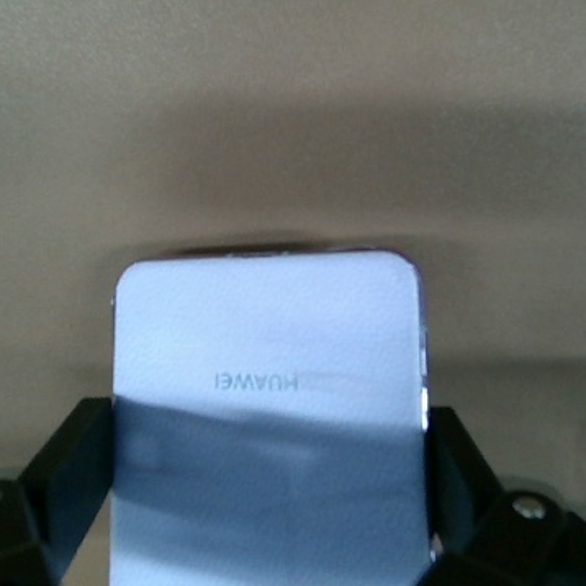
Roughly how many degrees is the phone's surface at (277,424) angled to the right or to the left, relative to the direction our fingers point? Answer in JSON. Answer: {"direction": "left", "degrees": 8}
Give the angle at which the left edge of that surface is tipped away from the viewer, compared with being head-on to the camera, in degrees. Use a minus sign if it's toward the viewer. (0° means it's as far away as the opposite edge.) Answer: 11
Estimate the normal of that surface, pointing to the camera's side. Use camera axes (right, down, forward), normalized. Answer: (-0.17, -0.02, -0.99)
